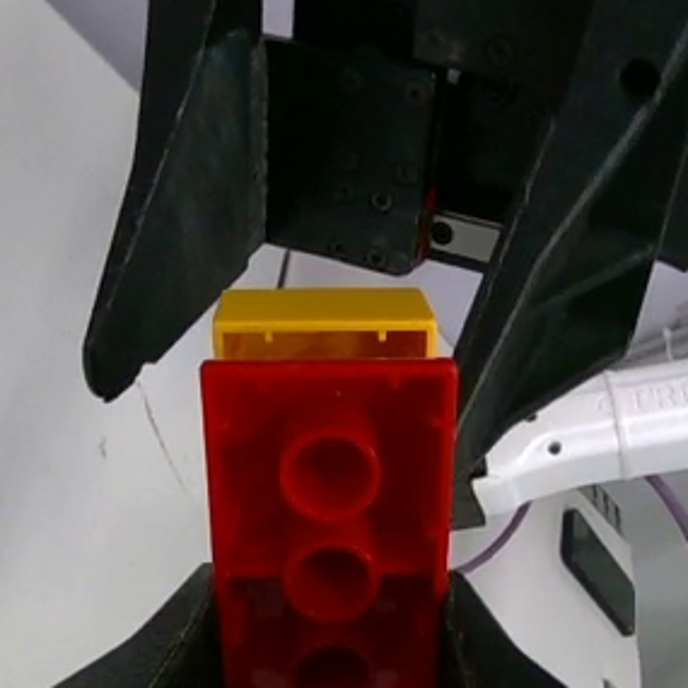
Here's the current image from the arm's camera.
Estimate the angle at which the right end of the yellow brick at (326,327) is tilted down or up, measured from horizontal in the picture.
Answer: Up by 2°.
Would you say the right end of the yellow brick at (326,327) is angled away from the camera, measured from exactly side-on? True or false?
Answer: False.
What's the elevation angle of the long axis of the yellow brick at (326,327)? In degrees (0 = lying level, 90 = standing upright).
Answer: 57°.
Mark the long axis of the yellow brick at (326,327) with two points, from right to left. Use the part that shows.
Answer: (438,324) and (212,331)
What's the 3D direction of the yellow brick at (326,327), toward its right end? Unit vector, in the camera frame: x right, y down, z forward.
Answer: (0.99, -0.03, -0.14)
